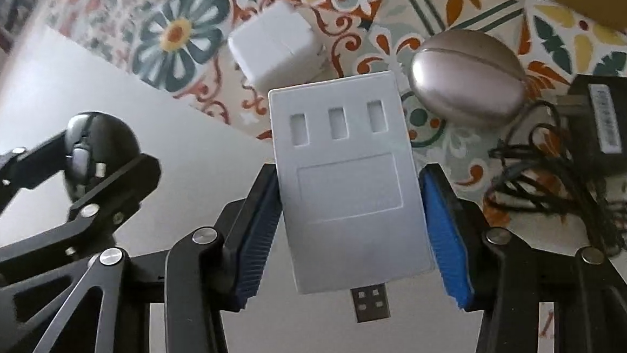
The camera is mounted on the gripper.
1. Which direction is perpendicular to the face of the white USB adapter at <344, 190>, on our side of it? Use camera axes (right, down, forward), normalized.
(-0.15, -0.08, -0.98)
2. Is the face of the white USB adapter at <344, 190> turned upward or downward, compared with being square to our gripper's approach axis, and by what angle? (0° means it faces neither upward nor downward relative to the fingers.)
35° upward
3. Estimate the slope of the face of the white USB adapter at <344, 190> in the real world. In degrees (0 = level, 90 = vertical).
6°
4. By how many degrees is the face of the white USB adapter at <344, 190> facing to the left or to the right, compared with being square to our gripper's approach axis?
3° to the left
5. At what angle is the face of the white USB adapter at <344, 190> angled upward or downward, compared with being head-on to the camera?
2° upward
